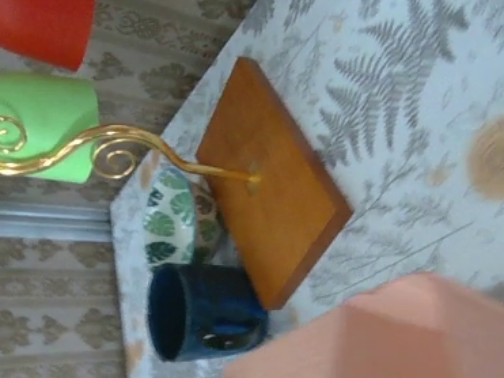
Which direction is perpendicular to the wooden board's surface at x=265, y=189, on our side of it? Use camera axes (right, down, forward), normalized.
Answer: x=-0.83, y=-0.10, z=-0.54
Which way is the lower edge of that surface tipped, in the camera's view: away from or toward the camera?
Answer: toward
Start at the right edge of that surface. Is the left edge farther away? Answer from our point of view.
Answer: yep
